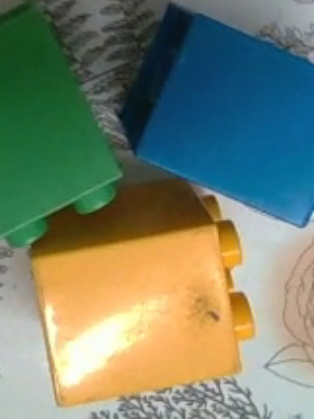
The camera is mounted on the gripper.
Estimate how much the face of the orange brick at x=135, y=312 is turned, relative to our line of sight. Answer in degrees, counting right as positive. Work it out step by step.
Normal (right, down, forward): x=0.14, y=0.36, z=-0.92
Result: 7
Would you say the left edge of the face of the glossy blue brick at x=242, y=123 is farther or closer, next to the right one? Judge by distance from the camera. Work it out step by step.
Normal (right, down, forward): x=0.13, y=0.30, z=-0.94
Result: closer
